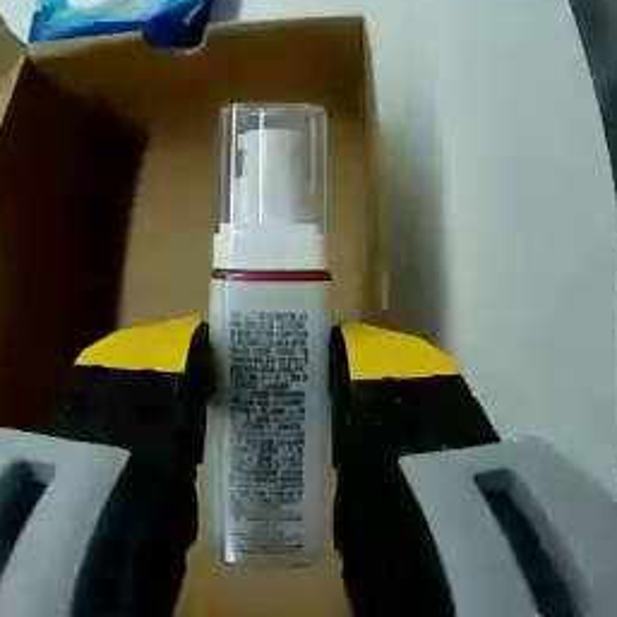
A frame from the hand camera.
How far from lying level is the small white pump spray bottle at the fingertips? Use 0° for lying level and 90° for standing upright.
6°

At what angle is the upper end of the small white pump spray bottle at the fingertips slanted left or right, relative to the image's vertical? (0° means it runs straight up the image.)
2° right

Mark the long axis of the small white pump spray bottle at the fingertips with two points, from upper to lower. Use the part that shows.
(277, 104) and (264, 564)

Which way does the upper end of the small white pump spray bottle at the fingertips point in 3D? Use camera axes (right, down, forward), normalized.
(0.01, -1.00, -0.01)

